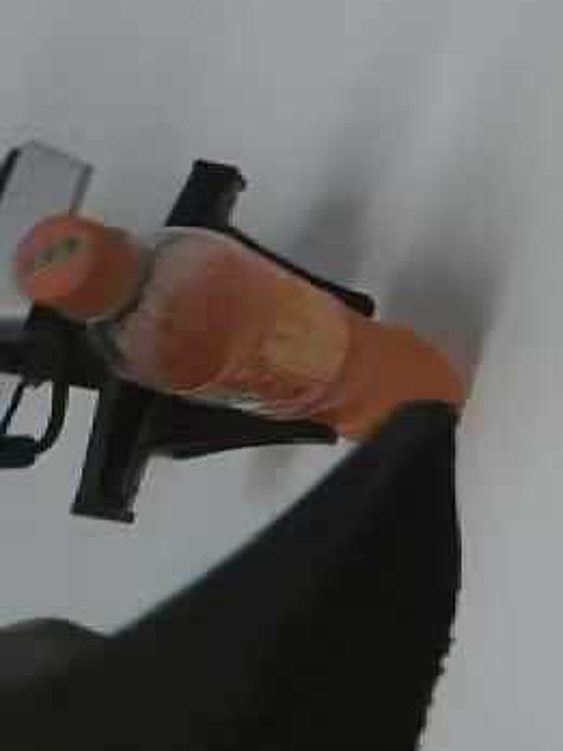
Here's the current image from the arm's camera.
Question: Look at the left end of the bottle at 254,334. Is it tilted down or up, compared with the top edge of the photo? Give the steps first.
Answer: Ends: left 19,247; right 460,409
Result: up

